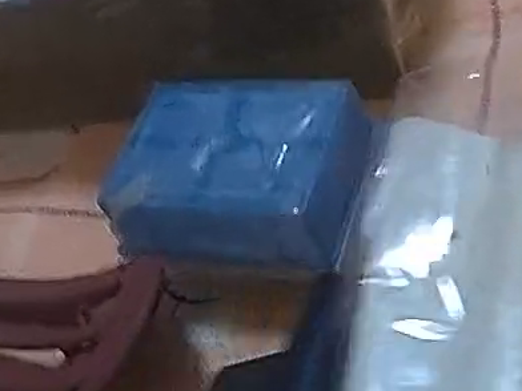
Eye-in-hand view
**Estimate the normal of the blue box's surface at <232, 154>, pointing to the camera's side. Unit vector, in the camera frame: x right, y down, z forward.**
[-0.40, -0.55, -0.73]

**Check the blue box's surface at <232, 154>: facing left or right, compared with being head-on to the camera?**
left

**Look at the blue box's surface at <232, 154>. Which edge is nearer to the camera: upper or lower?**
lower

